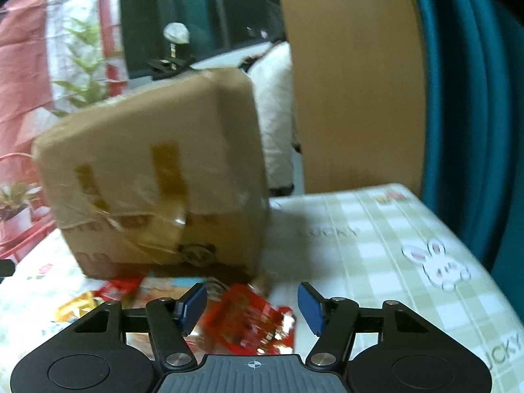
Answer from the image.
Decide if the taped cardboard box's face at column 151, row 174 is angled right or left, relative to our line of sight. left
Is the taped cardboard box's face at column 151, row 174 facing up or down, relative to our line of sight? down
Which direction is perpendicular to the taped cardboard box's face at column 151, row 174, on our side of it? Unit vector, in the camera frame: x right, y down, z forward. [-0.11, 0.42, -0.90]
